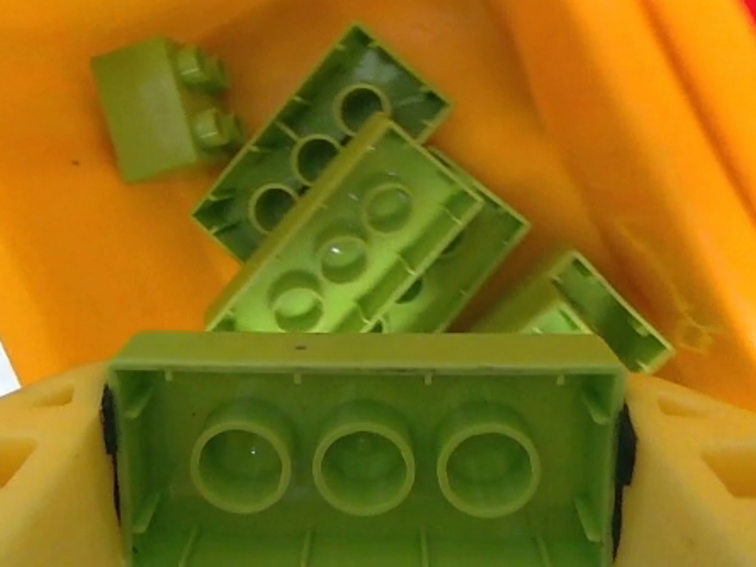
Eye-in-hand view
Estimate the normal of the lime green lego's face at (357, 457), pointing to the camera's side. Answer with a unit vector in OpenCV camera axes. x=-0.01, y=0.26, z=-0.97
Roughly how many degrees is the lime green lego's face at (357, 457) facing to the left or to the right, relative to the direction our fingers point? Left by 2°
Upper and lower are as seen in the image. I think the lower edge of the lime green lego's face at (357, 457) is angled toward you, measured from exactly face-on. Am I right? No
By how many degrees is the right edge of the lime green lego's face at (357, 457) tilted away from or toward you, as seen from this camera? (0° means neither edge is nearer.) Toward by 3°
